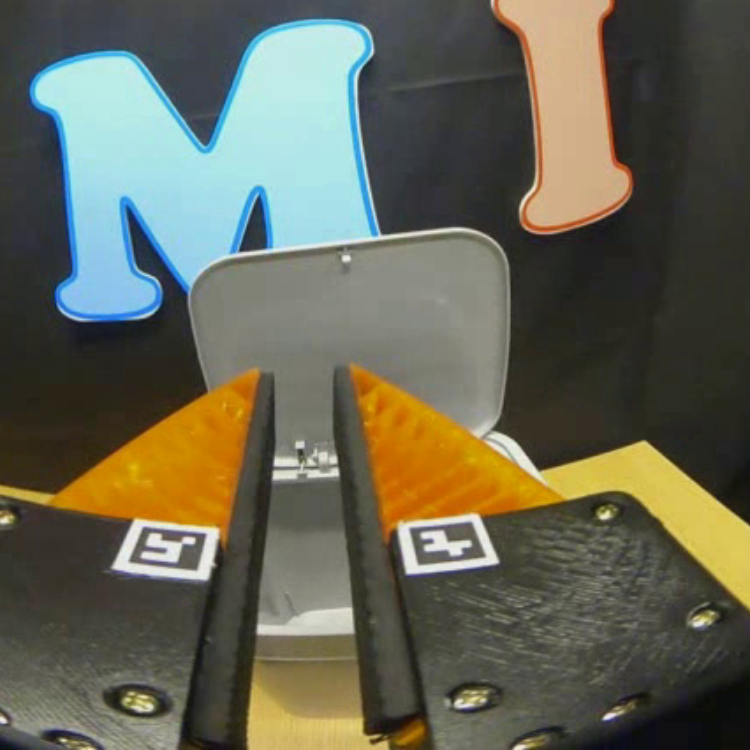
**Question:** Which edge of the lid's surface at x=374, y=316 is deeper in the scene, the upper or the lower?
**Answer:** The lower edge

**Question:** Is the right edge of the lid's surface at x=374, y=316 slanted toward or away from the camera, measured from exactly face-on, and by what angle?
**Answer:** 6 deg away from the camera

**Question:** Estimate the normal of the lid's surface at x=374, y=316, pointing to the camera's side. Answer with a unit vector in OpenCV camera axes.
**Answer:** x=0.09, y=0.56, z=-0.82

